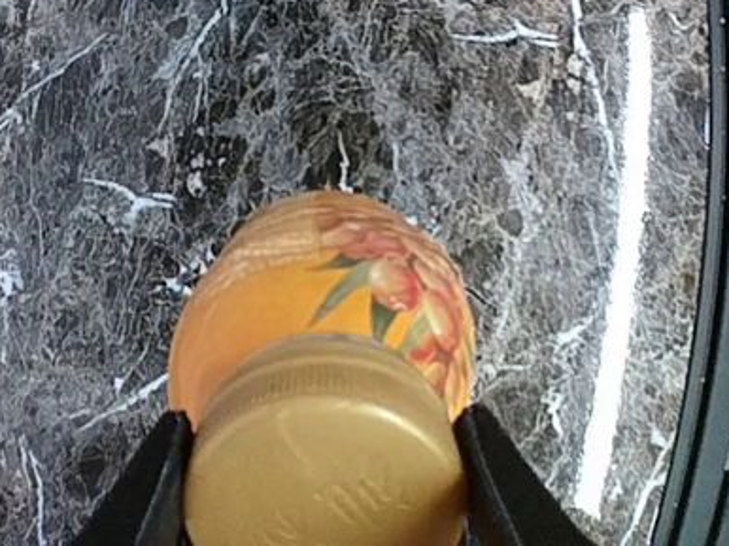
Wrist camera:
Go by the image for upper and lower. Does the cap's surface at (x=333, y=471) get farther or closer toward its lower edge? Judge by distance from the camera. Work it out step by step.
Normal (right, down, forward): x=0.06, y=0.23, z=-0.97
Result: Farther
